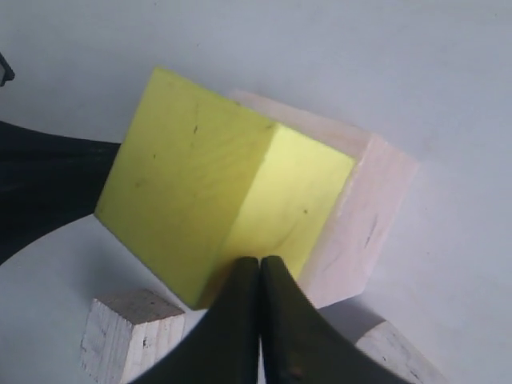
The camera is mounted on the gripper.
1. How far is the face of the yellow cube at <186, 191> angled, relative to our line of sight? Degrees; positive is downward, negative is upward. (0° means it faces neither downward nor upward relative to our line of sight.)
-10
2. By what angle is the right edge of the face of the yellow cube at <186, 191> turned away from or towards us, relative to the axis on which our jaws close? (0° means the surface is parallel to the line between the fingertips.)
Towards us by 37°
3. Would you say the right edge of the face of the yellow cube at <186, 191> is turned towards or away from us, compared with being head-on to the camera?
Towards us
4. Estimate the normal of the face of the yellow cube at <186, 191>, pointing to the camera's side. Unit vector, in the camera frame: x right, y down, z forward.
x=-0.58, y=-0.12, z=-0.81
